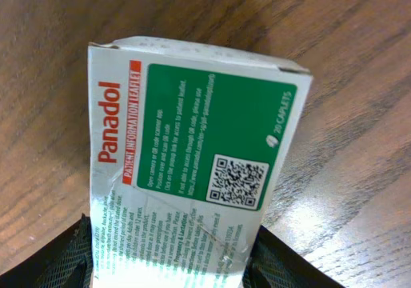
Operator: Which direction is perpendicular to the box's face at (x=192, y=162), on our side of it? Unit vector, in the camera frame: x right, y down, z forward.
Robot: [0.01, 0.36, -0.93]
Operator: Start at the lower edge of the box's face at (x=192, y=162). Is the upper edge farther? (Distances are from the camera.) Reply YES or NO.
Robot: NO
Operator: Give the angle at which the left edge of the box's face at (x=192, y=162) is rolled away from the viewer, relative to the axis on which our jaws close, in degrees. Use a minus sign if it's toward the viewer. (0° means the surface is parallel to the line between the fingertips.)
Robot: 7
